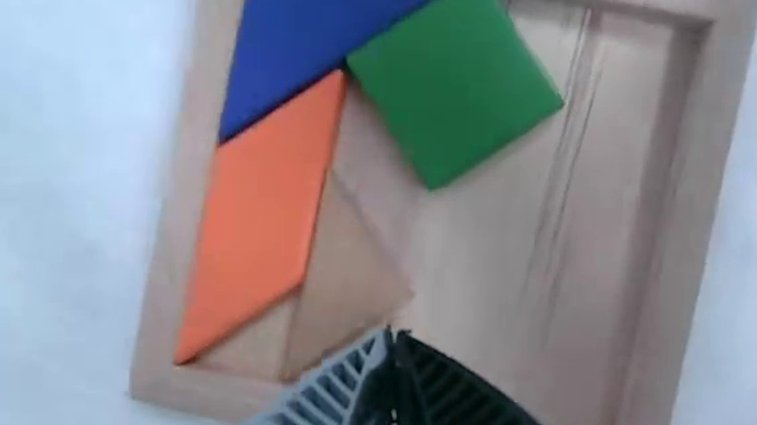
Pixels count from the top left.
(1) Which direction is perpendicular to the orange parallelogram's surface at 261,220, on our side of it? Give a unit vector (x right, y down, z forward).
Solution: x=-0.16, y=-0.10, z=-0.98
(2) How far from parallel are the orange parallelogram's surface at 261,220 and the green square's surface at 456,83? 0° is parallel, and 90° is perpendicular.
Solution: 1°
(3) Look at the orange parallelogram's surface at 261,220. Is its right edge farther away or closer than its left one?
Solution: closer
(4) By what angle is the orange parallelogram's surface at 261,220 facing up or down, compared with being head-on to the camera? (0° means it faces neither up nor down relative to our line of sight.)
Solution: up by 5°
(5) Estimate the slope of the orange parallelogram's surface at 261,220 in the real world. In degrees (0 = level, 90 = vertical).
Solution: 1°
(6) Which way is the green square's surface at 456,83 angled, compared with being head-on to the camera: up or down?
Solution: up
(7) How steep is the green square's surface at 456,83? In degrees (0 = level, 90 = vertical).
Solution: 2°
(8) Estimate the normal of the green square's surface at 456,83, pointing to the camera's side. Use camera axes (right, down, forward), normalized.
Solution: x=-0.15, y=-0.08, z=-0.98
